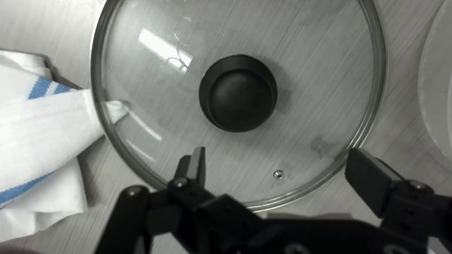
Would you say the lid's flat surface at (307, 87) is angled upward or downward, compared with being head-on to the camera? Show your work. Normal (right, down, forward): (-0.03, 0.32, -0.95)
Result: Downward
